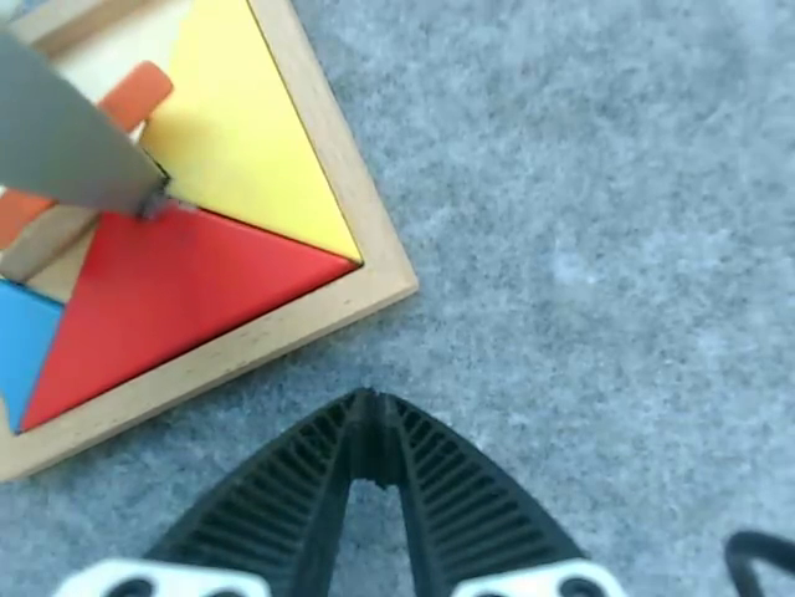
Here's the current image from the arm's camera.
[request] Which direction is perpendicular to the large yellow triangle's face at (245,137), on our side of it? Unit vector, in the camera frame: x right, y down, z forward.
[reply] [-0.17, -0.13, -0.98]
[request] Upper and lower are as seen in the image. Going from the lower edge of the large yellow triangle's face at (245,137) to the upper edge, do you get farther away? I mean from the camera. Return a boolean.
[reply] True
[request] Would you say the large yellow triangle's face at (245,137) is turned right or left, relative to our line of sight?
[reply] Left.
